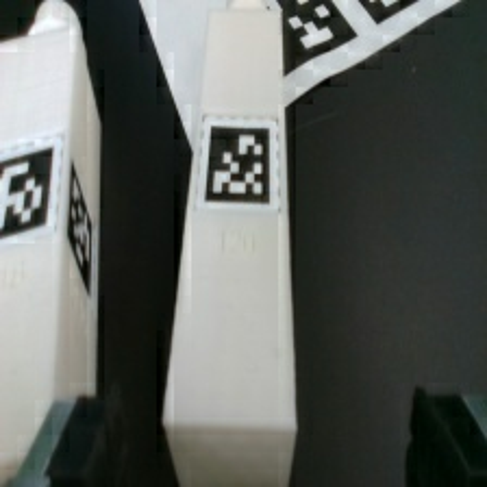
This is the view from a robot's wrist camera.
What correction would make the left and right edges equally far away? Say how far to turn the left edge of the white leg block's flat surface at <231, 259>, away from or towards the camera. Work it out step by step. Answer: Normal (right, down, forward): (-0.02, -0.65, -0.76)
Result: turn it towards the camera by 4°
